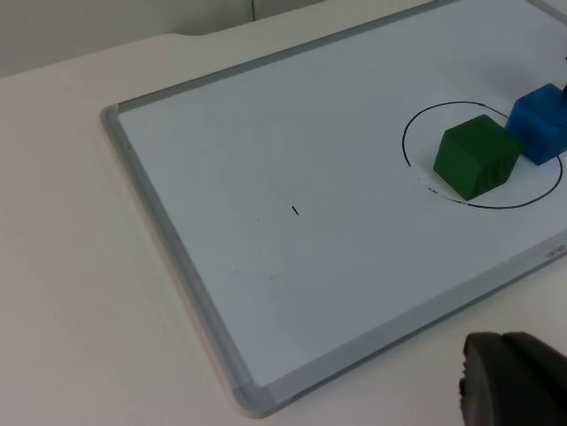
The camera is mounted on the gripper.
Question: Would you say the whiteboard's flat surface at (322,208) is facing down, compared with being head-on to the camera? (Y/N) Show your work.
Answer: Normal (right, down, forward): [-0.04, -0.66, -0.75]
Result: N

